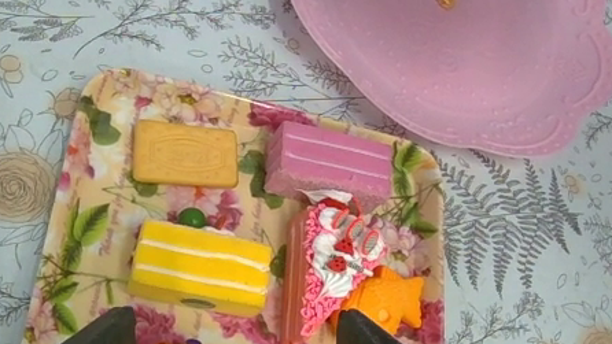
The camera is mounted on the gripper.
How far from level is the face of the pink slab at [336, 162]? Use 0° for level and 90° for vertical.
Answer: 1 deg.
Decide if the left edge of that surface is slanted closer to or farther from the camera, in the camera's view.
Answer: Closer to the camera.
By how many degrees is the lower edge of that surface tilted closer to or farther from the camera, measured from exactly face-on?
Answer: Closer to the camera by 26 deg.
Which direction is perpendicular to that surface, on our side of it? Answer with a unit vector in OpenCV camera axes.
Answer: [0.34, -0.39, -0.85]
